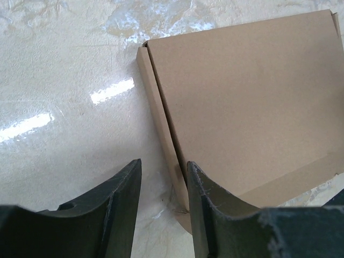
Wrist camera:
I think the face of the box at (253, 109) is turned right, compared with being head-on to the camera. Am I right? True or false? True
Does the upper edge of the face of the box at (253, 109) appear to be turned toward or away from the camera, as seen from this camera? Away from the camera
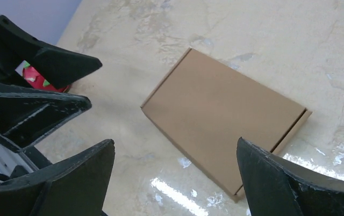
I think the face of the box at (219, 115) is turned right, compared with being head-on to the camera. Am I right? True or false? False
